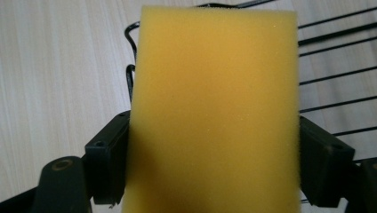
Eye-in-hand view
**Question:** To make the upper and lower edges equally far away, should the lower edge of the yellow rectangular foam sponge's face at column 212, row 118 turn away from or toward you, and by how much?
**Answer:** turn it 2 degrees away from me

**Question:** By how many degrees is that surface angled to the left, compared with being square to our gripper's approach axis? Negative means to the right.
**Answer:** 1

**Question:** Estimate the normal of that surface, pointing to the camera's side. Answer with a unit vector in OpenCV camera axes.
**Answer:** x=-0.01, y=-0.09, z=-1.00

